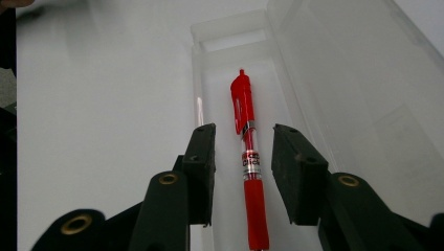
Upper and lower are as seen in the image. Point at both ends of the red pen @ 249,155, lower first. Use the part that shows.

261,250 and 239,69

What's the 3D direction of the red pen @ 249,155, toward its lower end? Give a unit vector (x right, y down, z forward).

[0.05, 0.86, -0.51]

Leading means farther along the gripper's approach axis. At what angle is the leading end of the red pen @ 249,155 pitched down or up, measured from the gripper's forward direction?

41° up

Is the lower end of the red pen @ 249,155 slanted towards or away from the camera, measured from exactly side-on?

towards

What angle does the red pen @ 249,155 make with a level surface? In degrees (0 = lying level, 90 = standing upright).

0°

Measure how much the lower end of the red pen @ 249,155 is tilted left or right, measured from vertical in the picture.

7° right

